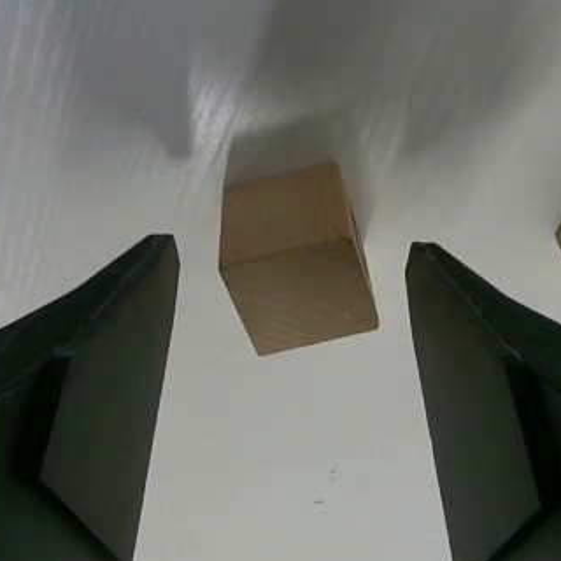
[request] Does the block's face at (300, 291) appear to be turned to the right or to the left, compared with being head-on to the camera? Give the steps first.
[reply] Normal (right, down, forward): [0.09, 0.63, -0.77]
Result: right
